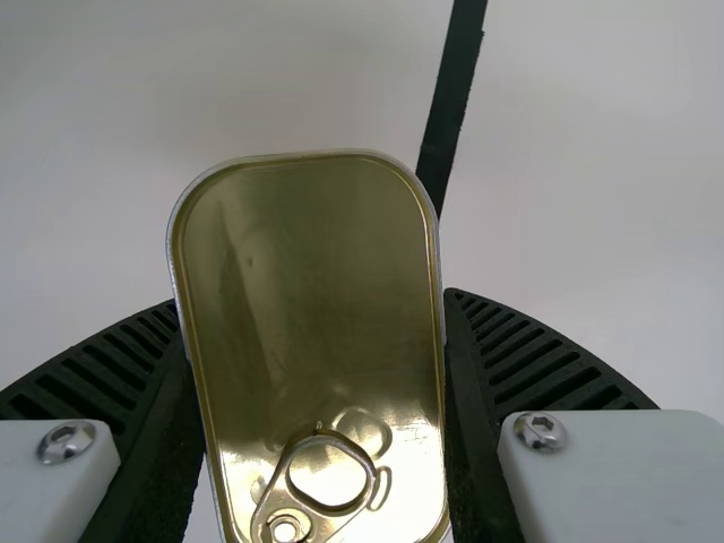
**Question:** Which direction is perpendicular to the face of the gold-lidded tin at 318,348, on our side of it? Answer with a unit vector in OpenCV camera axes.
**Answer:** x=0.11, y=0.07, z=-0.99

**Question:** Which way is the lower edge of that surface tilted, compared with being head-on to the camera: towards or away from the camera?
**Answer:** Away from the camera.

